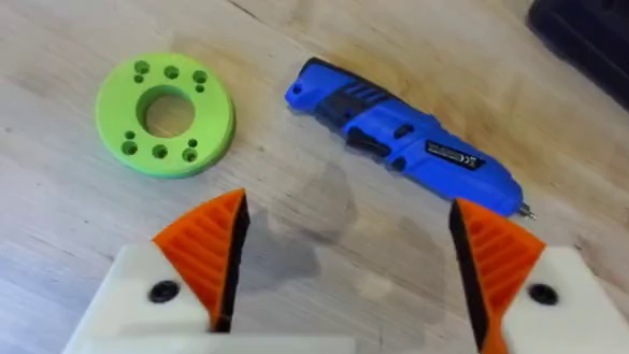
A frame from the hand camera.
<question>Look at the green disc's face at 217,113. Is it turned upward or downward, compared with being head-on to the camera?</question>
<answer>Upward</answer>
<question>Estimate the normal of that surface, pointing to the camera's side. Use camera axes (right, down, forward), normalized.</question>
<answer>x=0.16, y=-0.16, z=-0.98</answer>
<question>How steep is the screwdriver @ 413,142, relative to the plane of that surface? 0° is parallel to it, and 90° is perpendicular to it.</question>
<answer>4°</answer>
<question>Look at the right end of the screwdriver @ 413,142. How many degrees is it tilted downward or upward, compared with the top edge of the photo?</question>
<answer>30° downward</answer>
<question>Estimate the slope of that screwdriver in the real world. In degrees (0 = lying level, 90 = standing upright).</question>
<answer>4°</answer>
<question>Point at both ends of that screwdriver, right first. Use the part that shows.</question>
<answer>537,214 and 296,74</answer>
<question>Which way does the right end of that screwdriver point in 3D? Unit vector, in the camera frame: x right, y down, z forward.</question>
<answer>x=0.87, y=0.49, z=0.00</answer>
